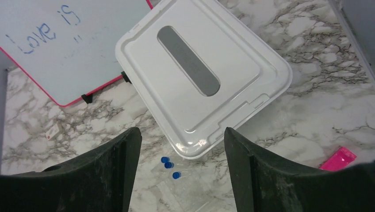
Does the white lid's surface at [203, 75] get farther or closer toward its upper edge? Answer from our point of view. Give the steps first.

Normal (right, down, forward): x=-0.34, y=-0.20, z=-0.92
Result: farther

